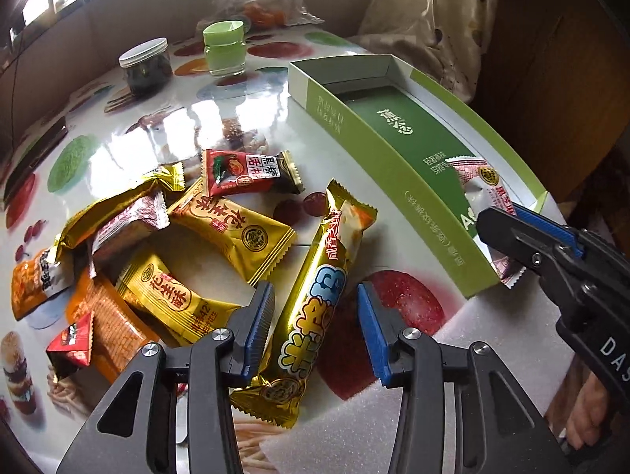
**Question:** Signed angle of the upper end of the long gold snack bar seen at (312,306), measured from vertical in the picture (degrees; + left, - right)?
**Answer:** -23

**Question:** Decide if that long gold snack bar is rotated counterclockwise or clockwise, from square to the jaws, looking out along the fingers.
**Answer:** clockwise

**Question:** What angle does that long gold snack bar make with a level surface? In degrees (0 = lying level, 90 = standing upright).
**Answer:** 1 deg

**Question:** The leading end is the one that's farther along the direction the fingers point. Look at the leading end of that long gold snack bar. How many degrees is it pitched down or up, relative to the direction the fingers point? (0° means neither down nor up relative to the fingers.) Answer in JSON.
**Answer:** {"direction": "up", "degrees": 45}

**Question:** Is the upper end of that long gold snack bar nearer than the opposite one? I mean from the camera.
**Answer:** no

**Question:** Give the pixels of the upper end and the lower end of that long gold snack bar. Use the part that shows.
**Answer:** (358,189) and (262,420)

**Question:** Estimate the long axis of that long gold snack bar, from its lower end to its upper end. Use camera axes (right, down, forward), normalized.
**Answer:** [0.36, -0.82, 0.44]

